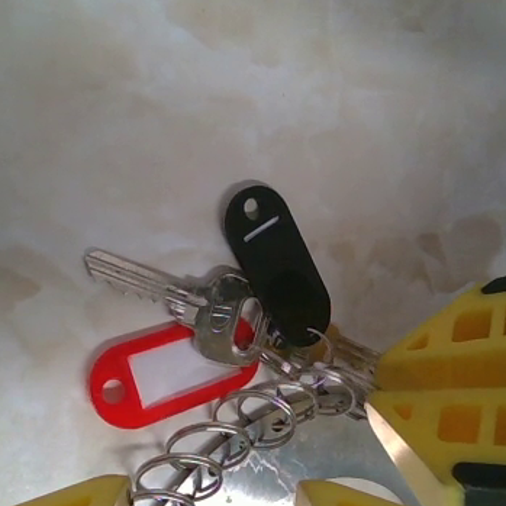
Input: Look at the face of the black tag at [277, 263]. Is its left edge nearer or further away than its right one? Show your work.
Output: Normal (right, down, forward): [0.54, -0.10, -0.84]
Result: Nearer
